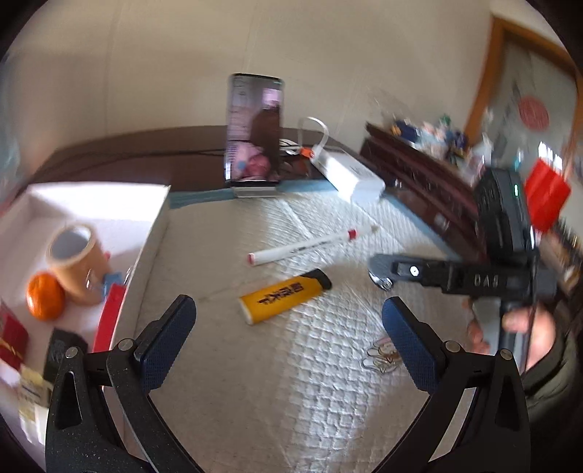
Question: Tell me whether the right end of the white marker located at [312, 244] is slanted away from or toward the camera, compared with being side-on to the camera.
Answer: Away

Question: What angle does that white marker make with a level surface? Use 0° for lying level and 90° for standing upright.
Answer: 0 degrees

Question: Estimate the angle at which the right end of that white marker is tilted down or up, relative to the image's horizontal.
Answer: Up by 15 degrees

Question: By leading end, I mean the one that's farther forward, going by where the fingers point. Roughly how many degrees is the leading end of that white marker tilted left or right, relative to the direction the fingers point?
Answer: Right by 58 degrees

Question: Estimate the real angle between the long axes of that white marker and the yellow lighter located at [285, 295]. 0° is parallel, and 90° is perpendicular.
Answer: 4 degrees

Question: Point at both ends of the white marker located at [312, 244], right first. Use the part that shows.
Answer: [376, 227] and [248, 261]

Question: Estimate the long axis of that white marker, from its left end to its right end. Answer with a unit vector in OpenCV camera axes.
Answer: x=0.84, y=-0.19, z=0.52

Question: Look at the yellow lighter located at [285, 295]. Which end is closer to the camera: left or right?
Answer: Left

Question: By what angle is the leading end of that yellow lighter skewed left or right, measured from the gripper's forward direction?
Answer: Right by 55 degrees

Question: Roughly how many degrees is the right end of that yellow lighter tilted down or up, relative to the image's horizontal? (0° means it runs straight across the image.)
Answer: Up by 24 degrees

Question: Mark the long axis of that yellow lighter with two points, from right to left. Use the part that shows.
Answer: [328, 275] and [243, 313]

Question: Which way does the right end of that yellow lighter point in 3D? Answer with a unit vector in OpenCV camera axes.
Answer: x=0.80, y=-0.24, z=0.54

